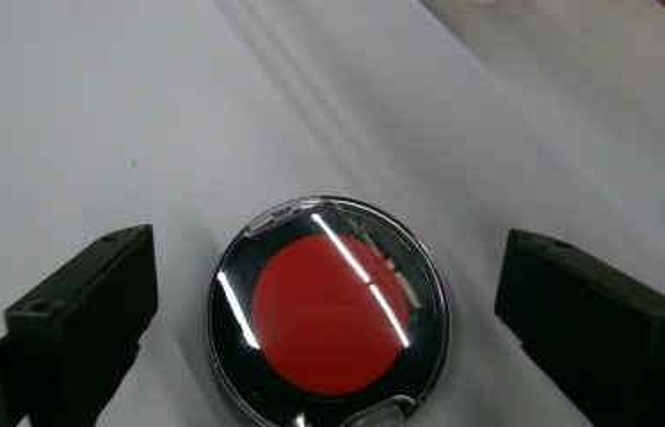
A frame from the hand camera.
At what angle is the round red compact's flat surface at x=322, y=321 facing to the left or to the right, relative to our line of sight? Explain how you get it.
Normal (right, down, forward): x=0.07, y=-0.30, z=-0.95
Result: 3 degrees right.
